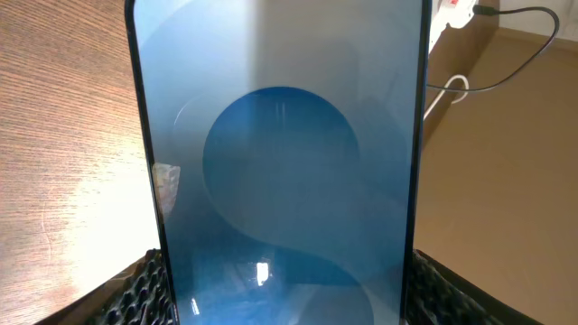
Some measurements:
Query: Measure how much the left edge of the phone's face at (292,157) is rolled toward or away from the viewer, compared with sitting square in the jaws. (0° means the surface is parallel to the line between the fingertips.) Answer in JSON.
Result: {"direction": "away", "degrees": 1}
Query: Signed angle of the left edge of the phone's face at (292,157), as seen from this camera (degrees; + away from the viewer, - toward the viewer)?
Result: 1
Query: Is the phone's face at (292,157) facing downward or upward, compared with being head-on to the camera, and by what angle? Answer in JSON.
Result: {"direction": "down", "degrees": 12}
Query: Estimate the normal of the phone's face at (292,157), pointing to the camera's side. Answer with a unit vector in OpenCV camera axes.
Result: (-0.02, 0.22, -0.97)
